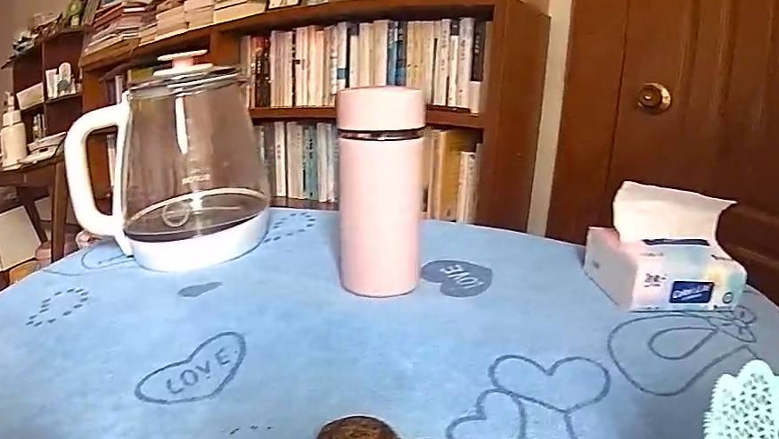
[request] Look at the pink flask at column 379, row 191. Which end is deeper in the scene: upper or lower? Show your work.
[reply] Ends: lower column 381, row 296; upper column 378, row 86
Axis, upper to lower (right, down, forward): x=0.02, y=0.96, z=0.28
Result: The lower end
